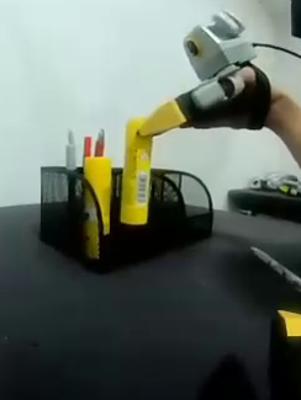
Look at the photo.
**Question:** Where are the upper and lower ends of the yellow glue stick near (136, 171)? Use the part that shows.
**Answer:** (136, 118) and (135, 224)

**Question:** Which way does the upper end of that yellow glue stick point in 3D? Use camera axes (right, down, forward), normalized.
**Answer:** [0.03, -0.98, -0.19]

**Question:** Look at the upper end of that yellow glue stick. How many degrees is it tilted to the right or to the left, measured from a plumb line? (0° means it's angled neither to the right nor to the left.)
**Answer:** left by 1°

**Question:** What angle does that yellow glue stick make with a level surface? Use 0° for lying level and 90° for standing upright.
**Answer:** 87°

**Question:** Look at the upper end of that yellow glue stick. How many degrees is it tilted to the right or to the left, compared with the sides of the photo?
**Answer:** right by 1°

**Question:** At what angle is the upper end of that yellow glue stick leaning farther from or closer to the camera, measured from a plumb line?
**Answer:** closer by 3°

